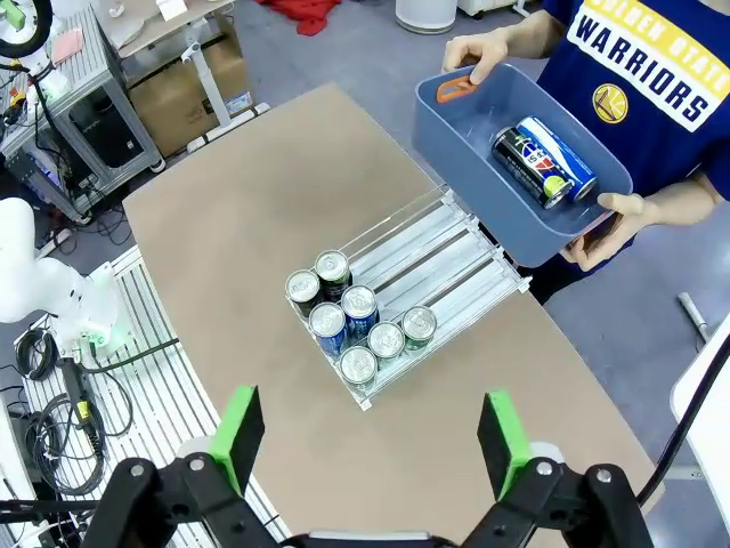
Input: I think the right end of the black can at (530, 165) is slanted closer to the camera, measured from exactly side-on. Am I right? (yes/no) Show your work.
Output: Ends: right (562, 198); left (497, 134)
Axis, left to right (right, down, forward): x=0.57, y=0.74, z=-0.35
Result: yes
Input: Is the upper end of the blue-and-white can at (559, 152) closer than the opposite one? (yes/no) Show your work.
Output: Ends: upper (524, 118); lower (593, 187)
Axis, lower to upper (right, down, forward): x=-0.55, y=-0.76, z=0.33
Result: no
